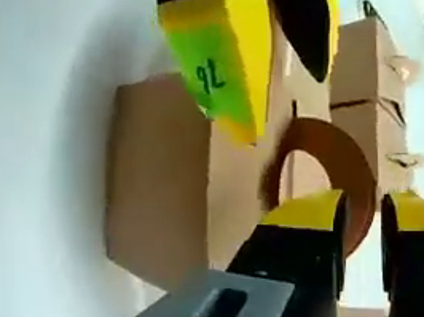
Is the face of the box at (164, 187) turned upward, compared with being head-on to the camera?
Yes.
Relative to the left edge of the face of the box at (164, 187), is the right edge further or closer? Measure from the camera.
Closer.
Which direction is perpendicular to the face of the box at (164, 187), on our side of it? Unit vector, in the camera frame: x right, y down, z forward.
[-0.72, -0.16, -0.67]
